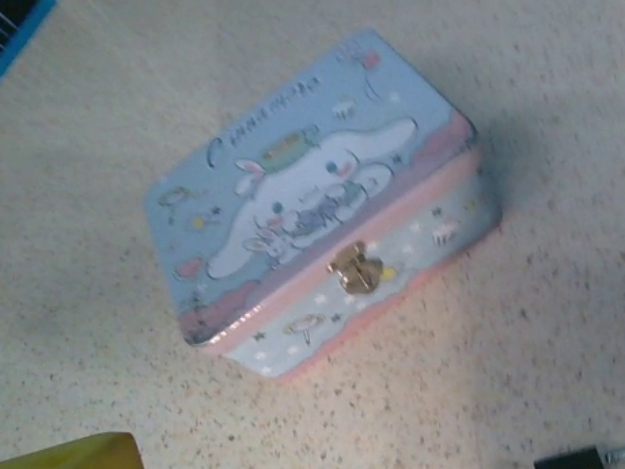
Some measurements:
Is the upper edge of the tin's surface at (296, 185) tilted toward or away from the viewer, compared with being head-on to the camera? Away.
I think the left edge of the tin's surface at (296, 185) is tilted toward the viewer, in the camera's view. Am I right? No.
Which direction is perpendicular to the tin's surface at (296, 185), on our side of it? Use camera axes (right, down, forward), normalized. x=-0.48, y=-0.48, z=-0.74
